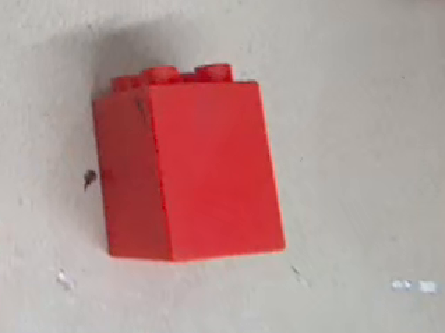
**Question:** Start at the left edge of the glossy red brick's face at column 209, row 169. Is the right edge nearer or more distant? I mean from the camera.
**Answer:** more distant

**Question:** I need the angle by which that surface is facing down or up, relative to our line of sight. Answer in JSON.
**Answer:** {"direction": "up", "degrees": 4}

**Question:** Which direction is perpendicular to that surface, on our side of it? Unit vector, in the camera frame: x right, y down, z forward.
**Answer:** (0.53, -0.06, -0.84)

